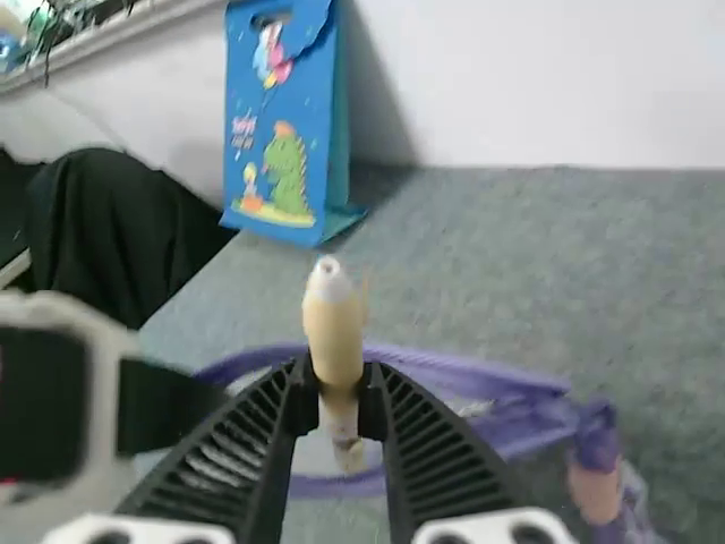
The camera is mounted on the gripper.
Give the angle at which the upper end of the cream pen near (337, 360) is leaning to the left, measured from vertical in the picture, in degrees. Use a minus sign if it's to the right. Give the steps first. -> Ends: upper (326, 256); lower (348, 472)
Result: 6
